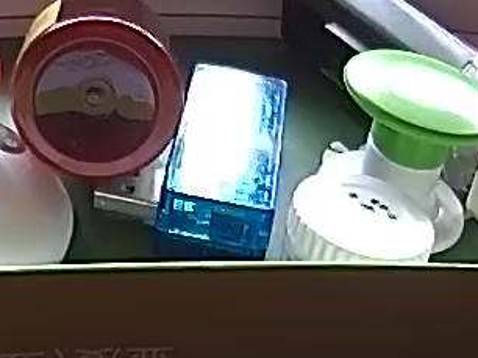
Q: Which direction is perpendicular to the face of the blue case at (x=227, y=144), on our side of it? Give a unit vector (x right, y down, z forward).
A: x=0.19, y=-0.78, z=-0.60
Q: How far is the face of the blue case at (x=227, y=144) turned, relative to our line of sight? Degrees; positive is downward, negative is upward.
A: -55
